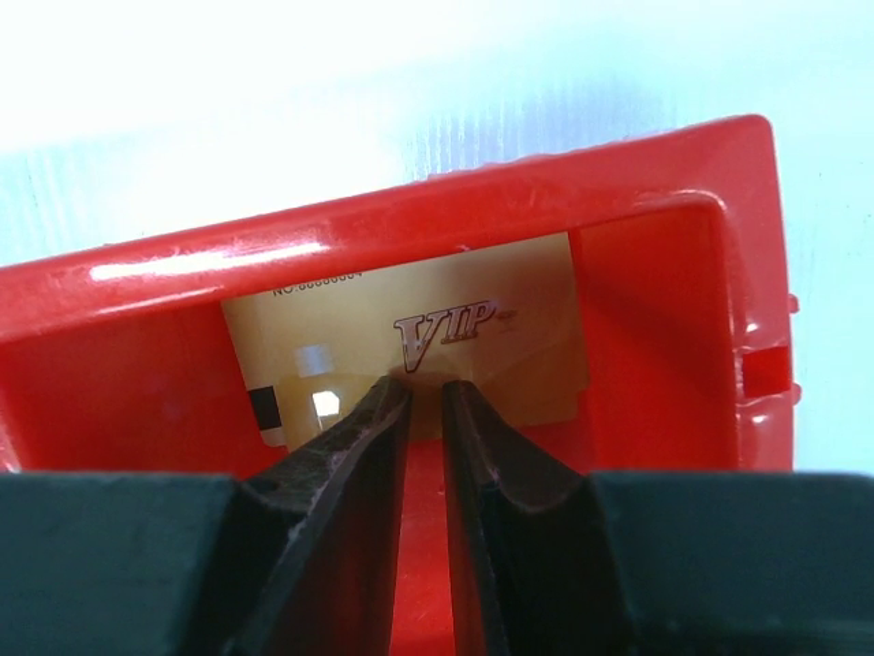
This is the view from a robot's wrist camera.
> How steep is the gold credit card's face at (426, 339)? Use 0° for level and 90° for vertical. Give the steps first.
Normal (right, down, forward): (0.02, 0.34, -0.94)
Up: (0.02, 0.25, -0.97)
Result: 5 degrees.
